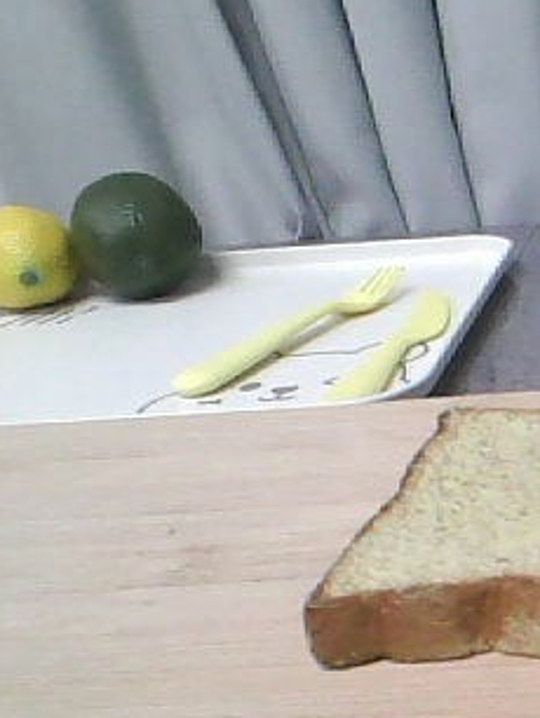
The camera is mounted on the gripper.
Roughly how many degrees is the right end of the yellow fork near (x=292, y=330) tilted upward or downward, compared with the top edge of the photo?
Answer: 27° up.
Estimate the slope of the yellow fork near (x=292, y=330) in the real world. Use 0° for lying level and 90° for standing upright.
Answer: 1°.
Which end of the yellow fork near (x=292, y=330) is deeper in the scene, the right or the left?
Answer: Right.
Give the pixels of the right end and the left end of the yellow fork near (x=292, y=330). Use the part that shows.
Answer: (x=403, y=273) and (x=175, y=390)
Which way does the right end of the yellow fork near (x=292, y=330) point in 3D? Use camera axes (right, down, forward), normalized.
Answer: x=0.62, y=-0.35, z=0.70
